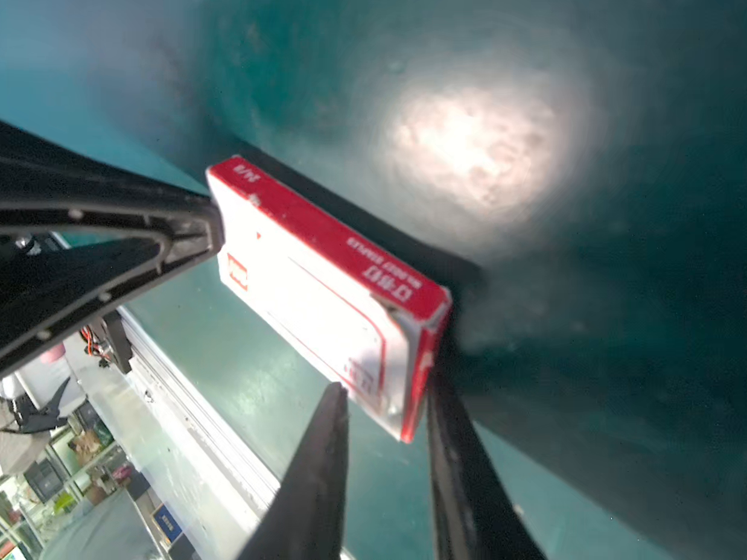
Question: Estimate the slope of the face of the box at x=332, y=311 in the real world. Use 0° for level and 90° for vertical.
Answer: 1 degree

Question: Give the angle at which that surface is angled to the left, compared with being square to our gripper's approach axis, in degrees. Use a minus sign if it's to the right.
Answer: 38

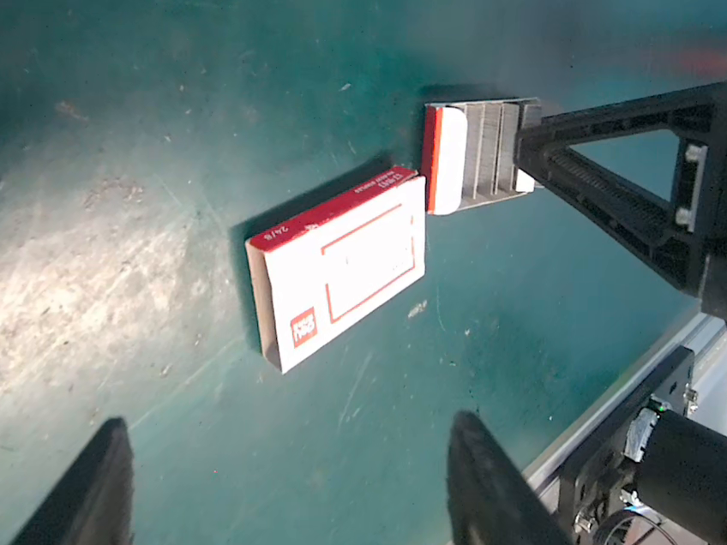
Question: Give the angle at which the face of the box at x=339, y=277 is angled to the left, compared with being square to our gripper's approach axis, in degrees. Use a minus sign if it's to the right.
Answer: -38

